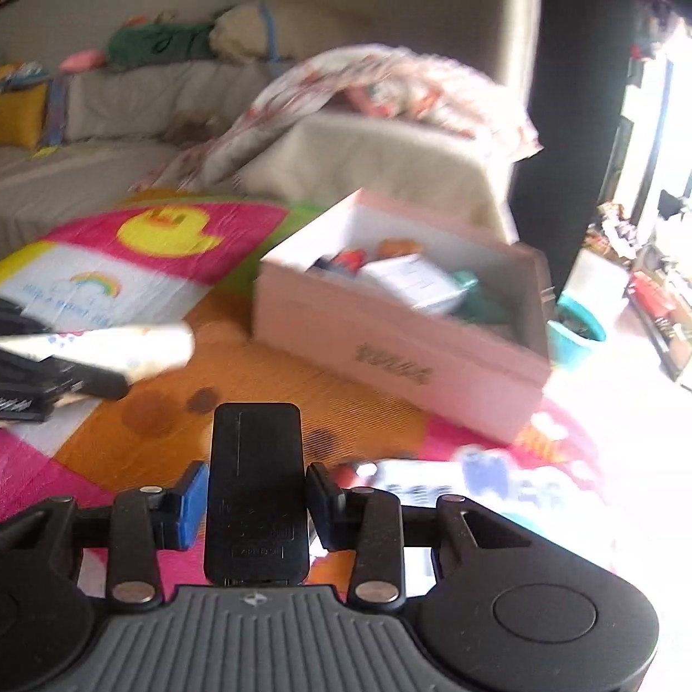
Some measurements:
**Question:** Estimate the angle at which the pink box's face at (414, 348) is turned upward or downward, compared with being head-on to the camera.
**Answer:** 30° down

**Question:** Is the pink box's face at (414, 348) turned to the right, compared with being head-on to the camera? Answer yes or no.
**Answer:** no

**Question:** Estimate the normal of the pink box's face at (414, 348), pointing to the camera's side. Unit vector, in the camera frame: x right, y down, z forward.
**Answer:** (-0.33, 0.49, -0.81)

